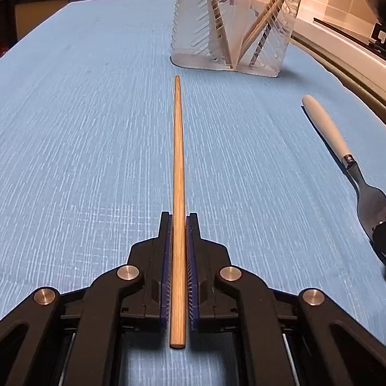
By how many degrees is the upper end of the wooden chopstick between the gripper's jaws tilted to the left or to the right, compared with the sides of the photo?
to the left by 1°

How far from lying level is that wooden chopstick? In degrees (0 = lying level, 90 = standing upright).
4°

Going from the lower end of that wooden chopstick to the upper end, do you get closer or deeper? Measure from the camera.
deeper

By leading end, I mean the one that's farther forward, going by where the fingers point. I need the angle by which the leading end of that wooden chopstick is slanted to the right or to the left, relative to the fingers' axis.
0°

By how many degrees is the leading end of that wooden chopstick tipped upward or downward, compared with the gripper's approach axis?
upward by 21°

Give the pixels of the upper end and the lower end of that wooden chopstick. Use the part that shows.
(177, 75) and (180, 349)

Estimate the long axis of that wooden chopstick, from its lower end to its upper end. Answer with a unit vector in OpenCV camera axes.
[-0.05, -0.70, 0.71]

